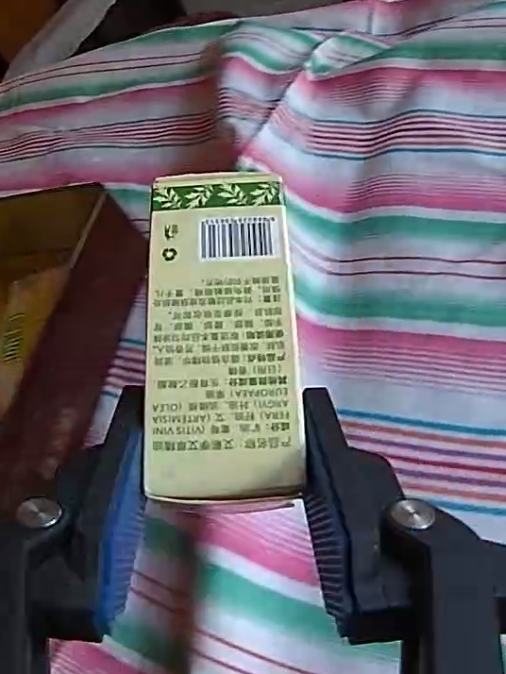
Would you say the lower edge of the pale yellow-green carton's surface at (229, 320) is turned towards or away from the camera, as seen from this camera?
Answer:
Towards the camera
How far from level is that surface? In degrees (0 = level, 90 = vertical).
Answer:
24 degrees
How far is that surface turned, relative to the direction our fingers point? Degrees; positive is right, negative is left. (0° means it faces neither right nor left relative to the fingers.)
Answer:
-3
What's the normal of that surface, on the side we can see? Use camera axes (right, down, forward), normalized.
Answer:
(0.01, -0.34, -0.94)
